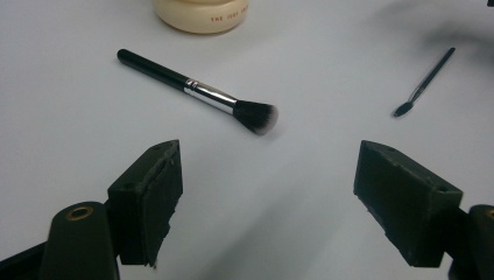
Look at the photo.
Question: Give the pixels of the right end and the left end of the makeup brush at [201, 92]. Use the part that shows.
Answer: [274, 125] and [117, 53]

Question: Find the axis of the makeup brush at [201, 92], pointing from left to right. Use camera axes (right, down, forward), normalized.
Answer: [0.88, 0.43, -0.21]

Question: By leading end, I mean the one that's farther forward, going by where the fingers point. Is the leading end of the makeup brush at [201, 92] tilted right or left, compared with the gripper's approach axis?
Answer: left

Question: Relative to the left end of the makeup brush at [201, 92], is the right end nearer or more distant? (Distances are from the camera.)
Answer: nearer

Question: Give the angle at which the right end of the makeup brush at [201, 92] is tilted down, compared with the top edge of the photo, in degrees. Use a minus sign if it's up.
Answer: 25

